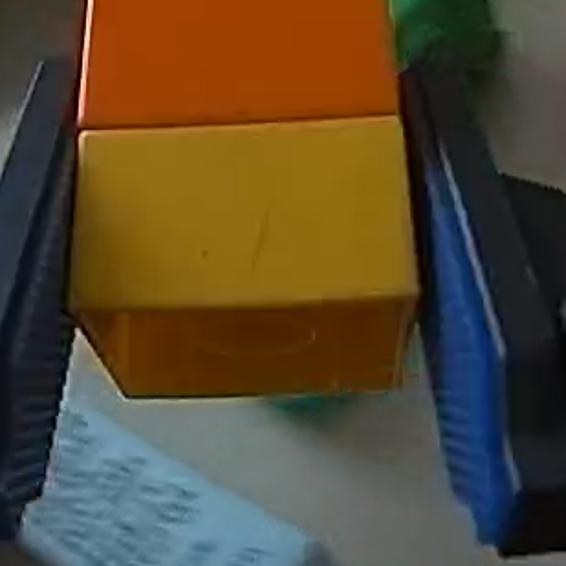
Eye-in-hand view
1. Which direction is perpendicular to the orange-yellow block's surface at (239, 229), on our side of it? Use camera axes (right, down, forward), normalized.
[-0.02, -0.27, -0.96]
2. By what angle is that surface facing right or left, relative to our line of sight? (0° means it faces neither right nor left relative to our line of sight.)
Left by 3 deg
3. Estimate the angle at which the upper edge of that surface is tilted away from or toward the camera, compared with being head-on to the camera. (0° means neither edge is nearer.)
Away by 19 deg
